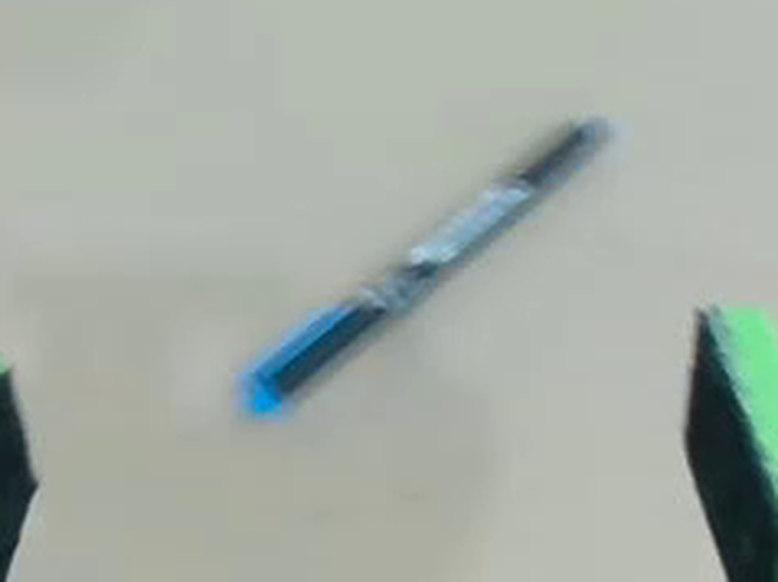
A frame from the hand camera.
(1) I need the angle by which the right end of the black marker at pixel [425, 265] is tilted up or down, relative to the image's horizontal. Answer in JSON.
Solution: {"direction": "up", "degrees": 37}
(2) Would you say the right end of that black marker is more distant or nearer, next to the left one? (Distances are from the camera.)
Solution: more distant
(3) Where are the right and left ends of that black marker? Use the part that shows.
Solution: [607, 123] and [241, 402]
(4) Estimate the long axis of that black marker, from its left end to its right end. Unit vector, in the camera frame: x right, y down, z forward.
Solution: x=0.78, y=-0.59, z=0.22
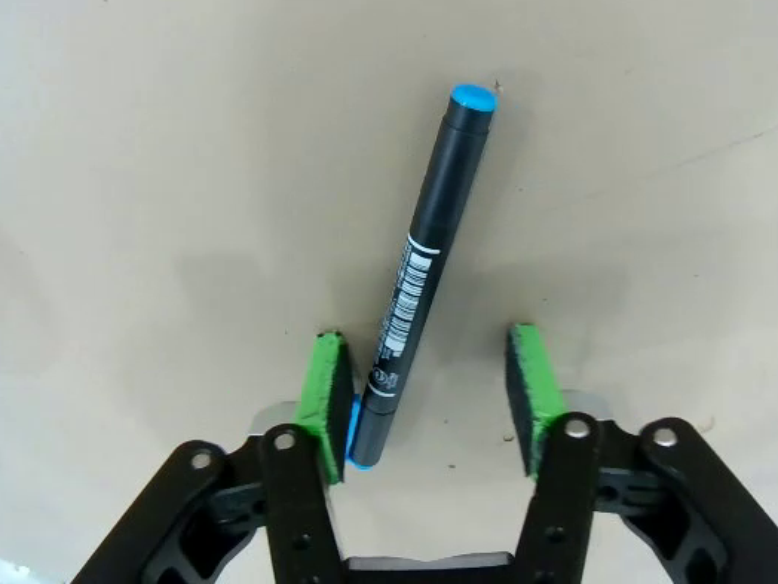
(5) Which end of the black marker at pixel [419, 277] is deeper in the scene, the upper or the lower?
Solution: lower
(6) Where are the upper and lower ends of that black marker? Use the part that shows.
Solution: [476, 86] and [360, 467]
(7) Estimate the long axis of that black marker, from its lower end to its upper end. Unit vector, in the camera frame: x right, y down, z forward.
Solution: x=0.20, y=-0.75, z=-0.64
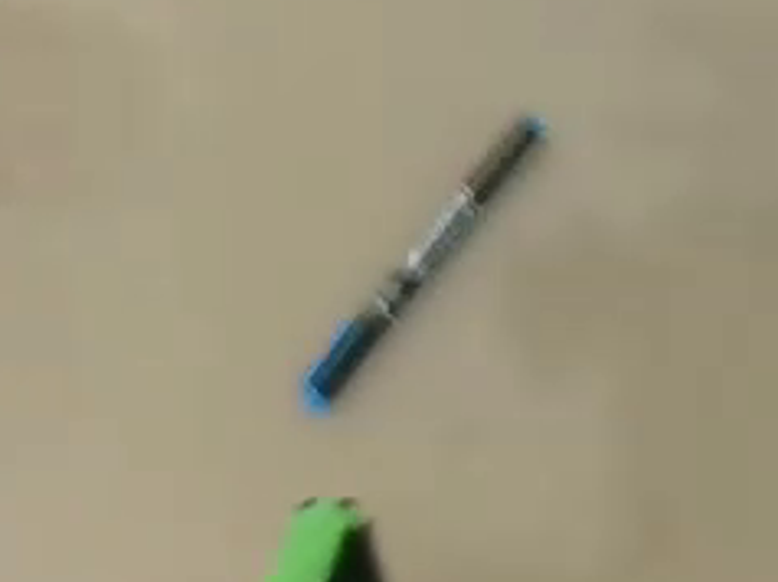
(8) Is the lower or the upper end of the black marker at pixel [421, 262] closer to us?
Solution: upper
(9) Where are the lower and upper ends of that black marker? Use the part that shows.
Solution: [307, 406] and [538, 120]
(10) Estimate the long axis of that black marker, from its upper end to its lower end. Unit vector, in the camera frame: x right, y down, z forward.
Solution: x=-0.62, y=0.76, z=0.18
